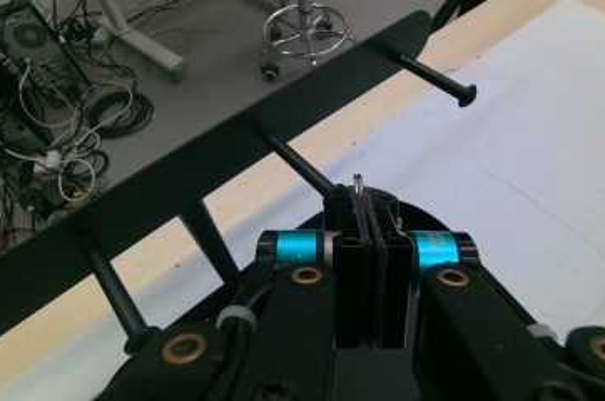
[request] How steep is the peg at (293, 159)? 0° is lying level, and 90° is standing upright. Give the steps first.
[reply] Ends: right (331, 192); left (255, 125)
Axis, left to right (right, down, forward): [0.63, 0.59, -0.50]
Up: [-0.07, -0.52, -0.85]
Result: 4 deg.
